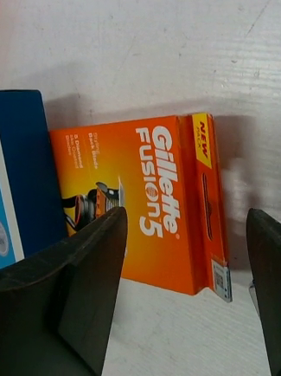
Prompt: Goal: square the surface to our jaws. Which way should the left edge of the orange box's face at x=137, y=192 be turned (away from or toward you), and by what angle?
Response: Turn it toward me by 35 deg

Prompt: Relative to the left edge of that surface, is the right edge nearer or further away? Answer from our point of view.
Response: Nearer

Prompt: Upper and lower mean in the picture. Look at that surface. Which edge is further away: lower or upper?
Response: Lower

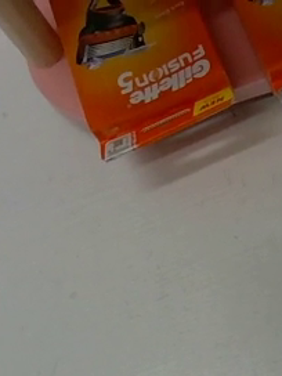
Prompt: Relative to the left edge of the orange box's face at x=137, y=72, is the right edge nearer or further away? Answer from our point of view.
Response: Nearer

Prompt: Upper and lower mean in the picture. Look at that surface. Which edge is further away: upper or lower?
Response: Upper

